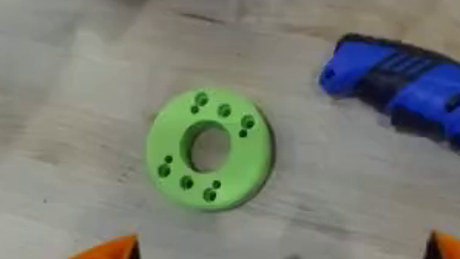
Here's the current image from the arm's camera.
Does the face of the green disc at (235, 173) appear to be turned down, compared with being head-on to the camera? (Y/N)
N
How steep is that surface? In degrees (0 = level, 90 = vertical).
1°
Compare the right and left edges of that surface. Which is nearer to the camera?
the right edge
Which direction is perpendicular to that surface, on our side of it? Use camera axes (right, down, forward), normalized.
[-0.25, -0.25, -0.94]
